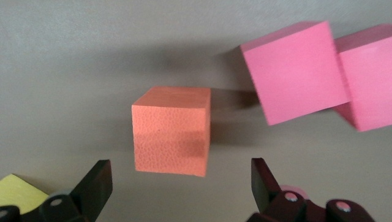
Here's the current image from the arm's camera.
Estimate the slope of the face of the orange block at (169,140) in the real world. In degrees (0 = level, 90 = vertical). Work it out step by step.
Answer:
Normal (right, down, forward): x=-0.14, y=0.34, z=-0.93
Up: x=-0.16, y=0.35, z=-0.92
Result: 1°
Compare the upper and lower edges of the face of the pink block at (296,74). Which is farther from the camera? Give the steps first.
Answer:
Normal (right, down, forward): x=-0.17, y=0.35, z=-0.92
Result: lower
